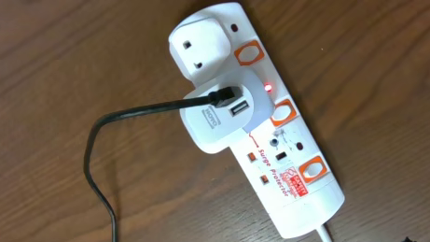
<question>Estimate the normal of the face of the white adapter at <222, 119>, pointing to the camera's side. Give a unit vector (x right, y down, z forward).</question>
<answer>(-0.24, 0.11, -0.97)</answer>
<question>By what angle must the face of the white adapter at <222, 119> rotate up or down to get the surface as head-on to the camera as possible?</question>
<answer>turn it up by 6°</answer>
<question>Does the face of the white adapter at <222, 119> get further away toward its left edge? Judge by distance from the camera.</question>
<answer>yes</answer>
